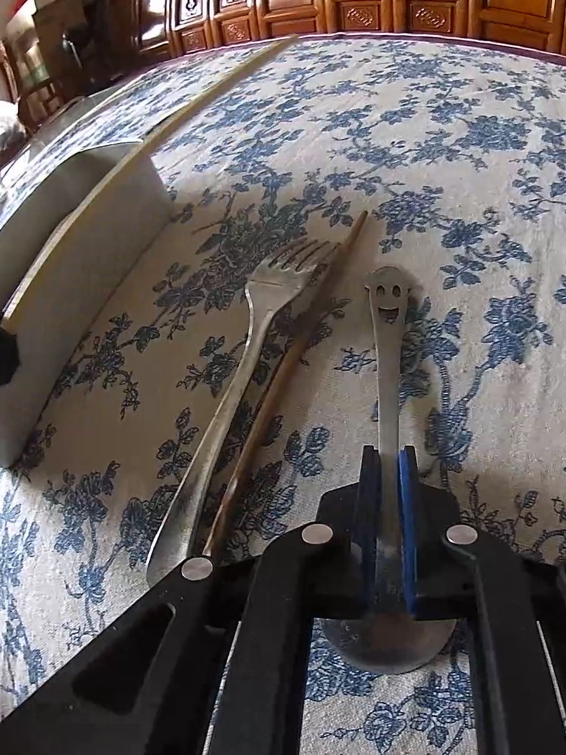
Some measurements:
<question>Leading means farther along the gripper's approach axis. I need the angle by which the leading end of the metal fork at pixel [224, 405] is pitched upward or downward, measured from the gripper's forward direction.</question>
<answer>53 degrees up</answer>
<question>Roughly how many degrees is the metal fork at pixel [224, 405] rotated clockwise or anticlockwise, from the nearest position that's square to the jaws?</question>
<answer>20 degrees clockwise</answer>
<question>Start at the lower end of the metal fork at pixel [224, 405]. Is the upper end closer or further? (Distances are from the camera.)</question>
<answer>Further</answer>
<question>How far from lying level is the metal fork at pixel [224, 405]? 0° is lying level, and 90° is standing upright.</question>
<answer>6 degrees</answer>
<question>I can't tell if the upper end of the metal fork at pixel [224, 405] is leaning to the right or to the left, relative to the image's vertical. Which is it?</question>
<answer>Right</answer>
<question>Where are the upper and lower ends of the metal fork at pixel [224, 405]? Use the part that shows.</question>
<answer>[307, 227] and [165, 591]</answer>
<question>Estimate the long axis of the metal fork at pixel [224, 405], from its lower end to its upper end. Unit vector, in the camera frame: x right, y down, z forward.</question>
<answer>x=0.36, y=-0.90, z=0.24</answer>
